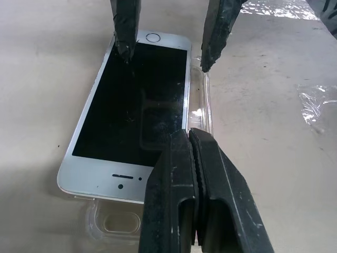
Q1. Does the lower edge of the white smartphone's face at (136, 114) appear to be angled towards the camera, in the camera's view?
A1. Yes

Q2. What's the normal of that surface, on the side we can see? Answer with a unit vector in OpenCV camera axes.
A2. x=0.10, y=-0.51, z=-0.85

